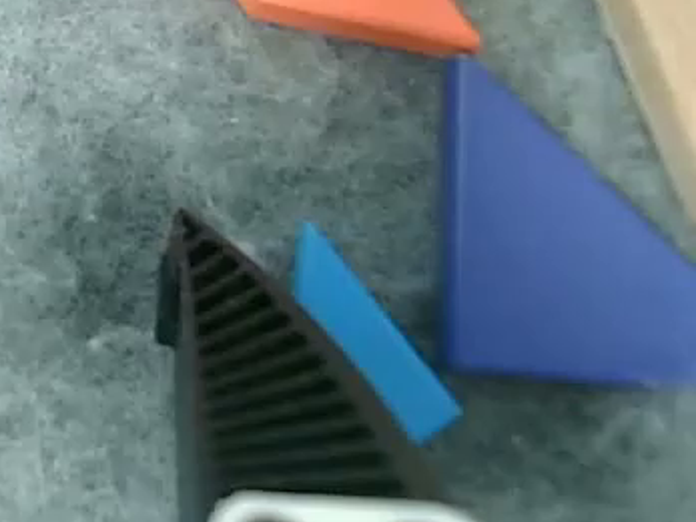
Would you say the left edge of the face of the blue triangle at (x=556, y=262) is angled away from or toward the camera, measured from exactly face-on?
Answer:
toward
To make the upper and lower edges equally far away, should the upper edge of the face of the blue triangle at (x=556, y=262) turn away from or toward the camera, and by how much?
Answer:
turn it toward the camera by 3°
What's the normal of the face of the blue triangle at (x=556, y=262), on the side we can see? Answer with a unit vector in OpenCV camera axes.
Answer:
x=0.14, y=-0.05, z=-0.99
